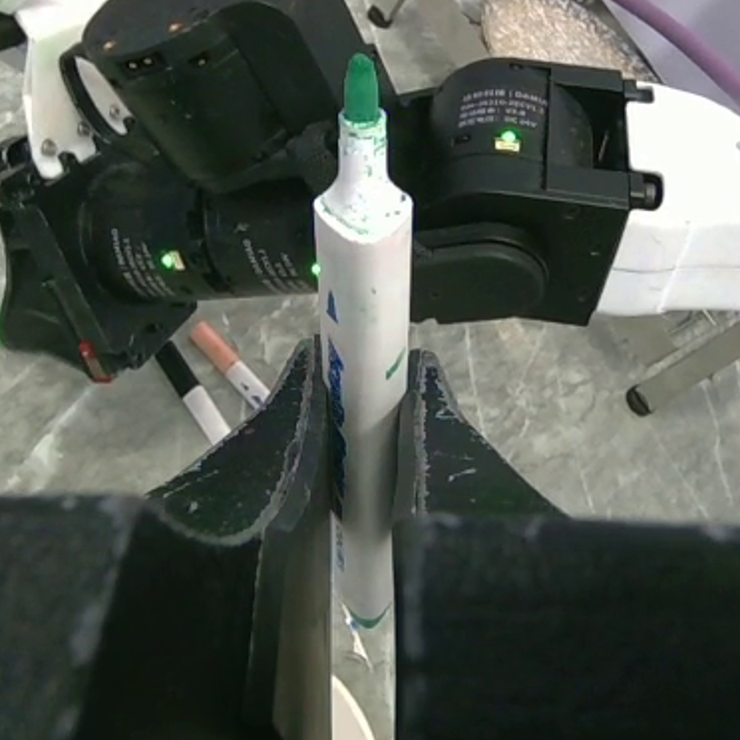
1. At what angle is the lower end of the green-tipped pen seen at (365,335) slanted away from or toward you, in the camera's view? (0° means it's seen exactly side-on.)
away by 42 degrees
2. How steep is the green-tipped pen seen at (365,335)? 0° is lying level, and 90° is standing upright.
55 degrees
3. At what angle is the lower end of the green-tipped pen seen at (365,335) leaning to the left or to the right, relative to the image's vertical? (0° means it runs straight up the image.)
right by 1 degree
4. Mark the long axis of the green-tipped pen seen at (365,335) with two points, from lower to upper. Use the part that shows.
(368,629) and (363,56)
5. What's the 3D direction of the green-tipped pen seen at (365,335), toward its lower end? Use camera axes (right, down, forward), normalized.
(0.01, 0.78, 0.63)
